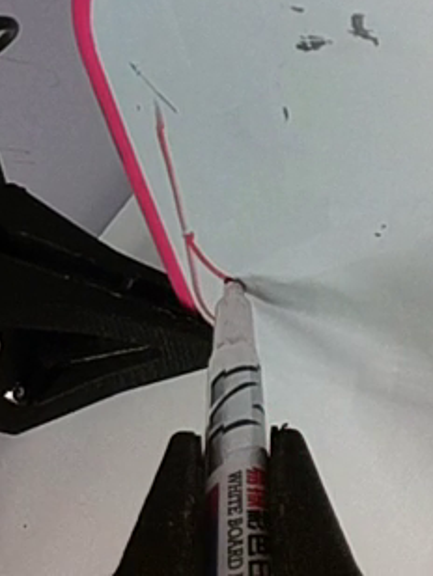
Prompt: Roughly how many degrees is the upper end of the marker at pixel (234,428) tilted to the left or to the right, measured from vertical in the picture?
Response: 0°

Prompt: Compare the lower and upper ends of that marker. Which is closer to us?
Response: lower

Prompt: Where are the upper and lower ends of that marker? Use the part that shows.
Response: (234,282) and (234,575)

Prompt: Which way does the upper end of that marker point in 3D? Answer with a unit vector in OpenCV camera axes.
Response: [0.03, -0.44, 0.90]

